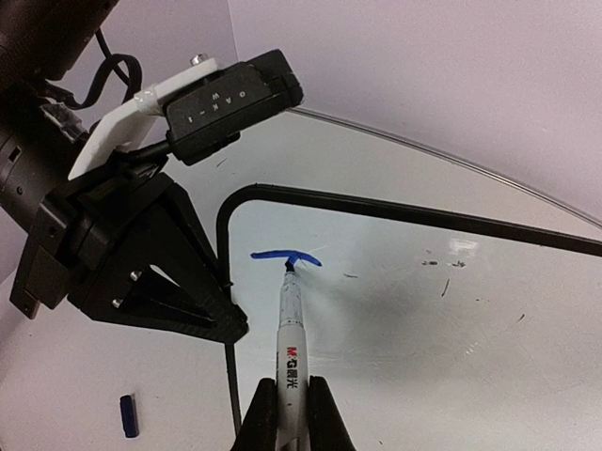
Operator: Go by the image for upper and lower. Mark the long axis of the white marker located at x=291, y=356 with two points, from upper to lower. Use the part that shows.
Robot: x=289, y=262 and x=293, y=450
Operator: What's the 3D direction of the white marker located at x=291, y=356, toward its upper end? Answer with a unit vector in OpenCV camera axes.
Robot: [-0.04, -0.49, 0.87]
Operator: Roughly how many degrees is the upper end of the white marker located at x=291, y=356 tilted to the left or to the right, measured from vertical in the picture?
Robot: 1 deg left
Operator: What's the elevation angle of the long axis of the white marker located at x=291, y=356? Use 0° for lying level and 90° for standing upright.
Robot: 16 deg
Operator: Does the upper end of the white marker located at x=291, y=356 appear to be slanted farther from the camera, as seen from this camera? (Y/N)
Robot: Y
